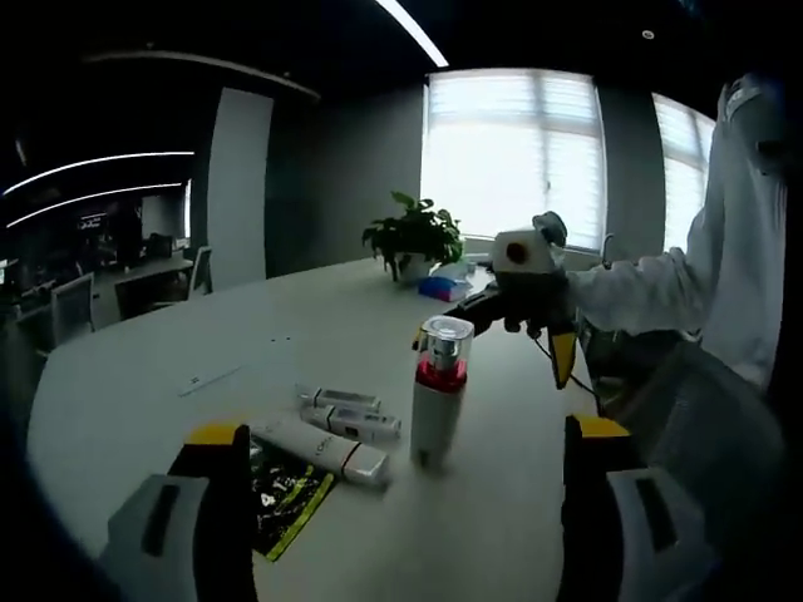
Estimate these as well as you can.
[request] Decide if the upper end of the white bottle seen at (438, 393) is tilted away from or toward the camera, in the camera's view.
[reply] Toward the camera.
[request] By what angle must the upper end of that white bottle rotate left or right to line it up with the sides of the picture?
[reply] Turn it 9 degrees left.
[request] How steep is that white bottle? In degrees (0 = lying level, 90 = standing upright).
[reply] 84 degrees.
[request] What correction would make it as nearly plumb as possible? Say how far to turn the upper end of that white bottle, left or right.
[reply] Turn it 1 degree left.
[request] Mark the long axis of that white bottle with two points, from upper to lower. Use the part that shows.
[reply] (449, 316) and (425, 469)
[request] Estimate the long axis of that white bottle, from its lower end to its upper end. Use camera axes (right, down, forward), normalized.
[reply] x=0.07, y=-0.98, z=-0.20
